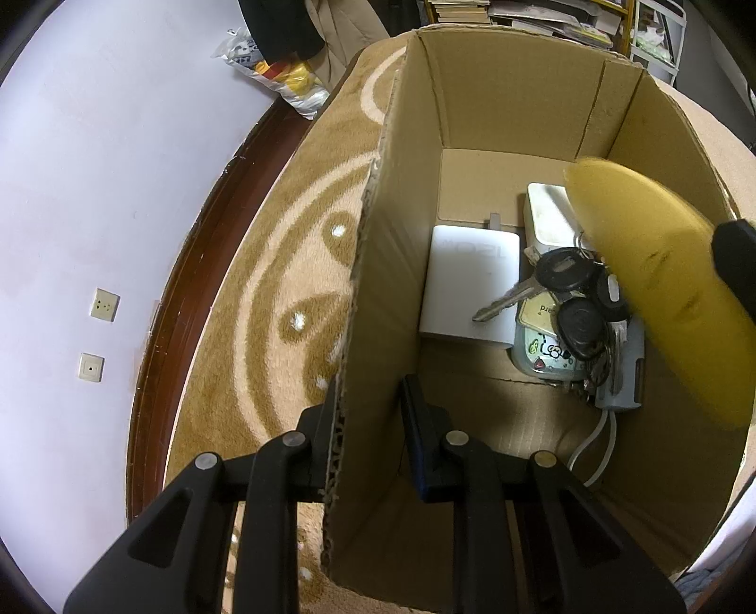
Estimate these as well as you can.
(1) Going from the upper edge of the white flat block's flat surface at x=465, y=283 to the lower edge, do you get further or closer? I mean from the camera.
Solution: Closer
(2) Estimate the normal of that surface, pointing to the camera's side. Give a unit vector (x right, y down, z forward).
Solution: x=-0.27, y=-0.24, z=-0.93
